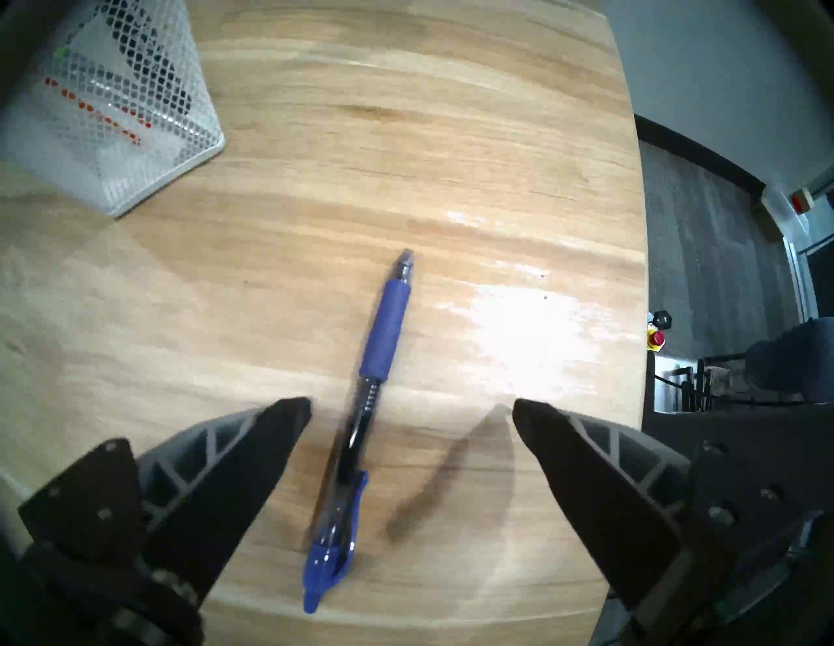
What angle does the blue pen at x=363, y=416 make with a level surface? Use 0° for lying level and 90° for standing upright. 4°
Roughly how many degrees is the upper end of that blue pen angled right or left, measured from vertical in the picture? right by 14°
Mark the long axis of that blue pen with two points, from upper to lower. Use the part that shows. x=407, y=249 and x=315, y=614
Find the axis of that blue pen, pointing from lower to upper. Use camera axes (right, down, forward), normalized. [0.23, -0.95, 0.19]
